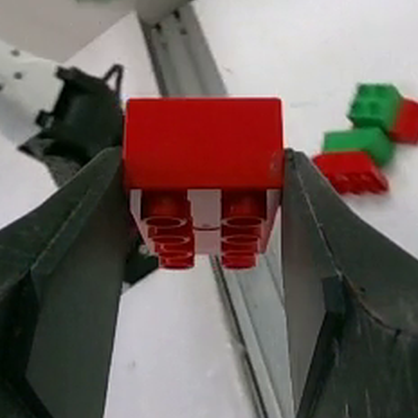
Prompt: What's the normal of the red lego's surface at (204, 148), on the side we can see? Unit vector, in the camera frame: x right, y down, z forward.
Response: [-0.02, -0.22, -0.97]

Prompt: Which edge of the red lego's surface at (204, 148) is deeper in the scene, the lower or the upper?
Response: upper

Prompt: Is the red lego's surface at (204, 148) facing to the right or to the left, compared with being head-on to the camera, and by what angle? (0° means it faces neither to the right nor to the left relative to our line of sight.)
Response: 2° left

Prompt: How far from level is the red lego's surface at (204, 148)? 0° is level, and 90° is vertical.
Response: 39°

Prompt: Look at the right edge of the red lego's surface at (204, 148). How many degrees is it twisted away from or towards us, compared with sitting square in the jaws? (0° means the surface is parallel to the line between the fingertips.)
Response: 1° away

